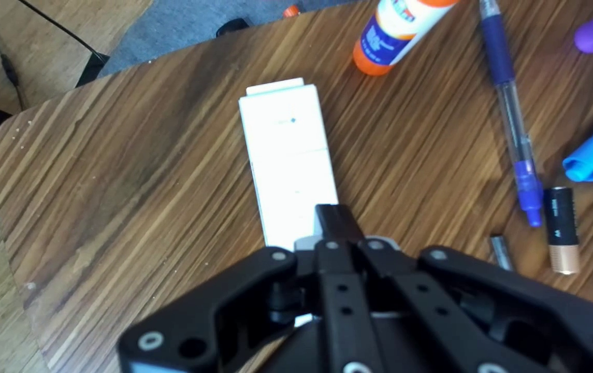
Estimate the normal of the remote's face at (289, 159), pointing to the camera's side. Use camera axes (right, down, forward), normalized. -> x=0.09, y=-0.07, z=-0.99
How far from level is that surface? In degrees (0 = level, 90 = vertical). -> 2 deg
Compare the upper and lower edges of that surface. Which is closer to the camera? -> lower
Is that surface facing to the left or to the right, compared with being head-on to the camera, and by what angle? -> right by 4 deg
